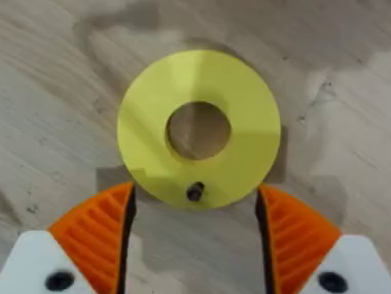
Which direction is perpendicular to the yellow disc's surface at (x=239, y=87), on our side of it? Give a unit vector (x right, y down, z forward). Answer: [-0.01, 0.26, -0.97]
